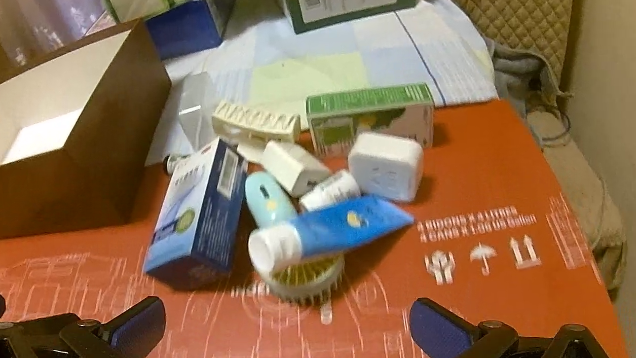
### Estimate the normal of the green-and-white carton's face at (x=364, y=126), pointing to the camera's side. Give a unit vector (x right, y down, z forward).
[0.07, 0.71, -0.70]

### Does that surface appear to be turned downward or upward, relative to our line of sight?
Down

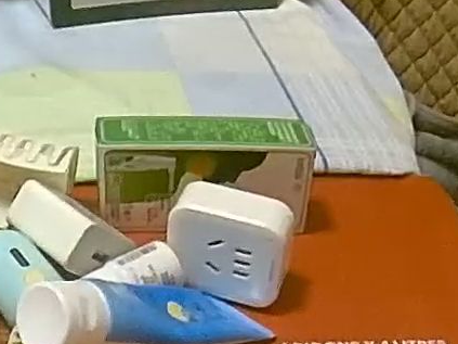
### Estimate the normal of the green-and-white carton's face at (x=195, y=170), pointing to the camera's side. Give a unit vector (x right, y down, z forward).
[0.17, 0.51, -0.84]

